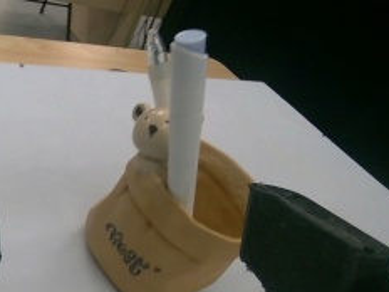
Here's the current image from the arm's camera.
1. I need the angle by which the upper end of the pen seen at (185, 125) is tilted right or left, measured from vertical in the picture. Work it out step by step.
Ends: upper (189, 30); lower (180, 211)
Result: 3 degrees right.
